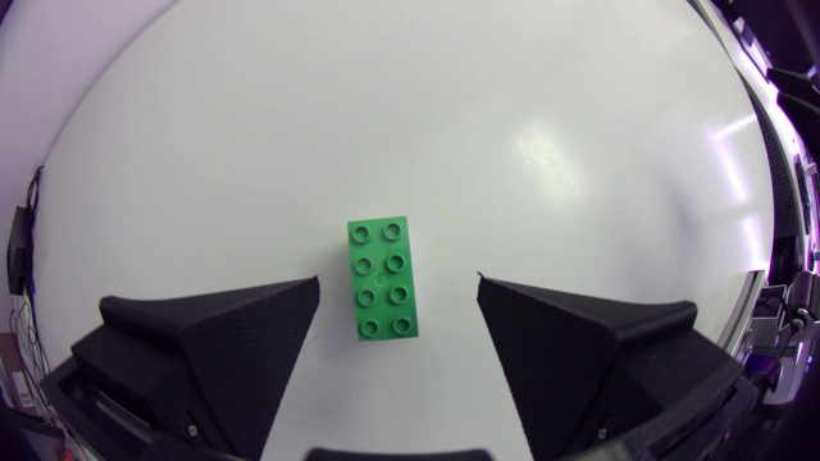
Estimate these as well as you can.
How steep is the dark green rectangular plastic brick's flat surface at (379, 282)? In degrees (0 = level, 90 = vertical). 3 degrees
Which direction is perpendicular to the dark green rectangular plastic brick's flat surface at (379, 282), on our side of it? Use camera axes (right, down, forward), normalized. (0.03, -0.07, -1.00)
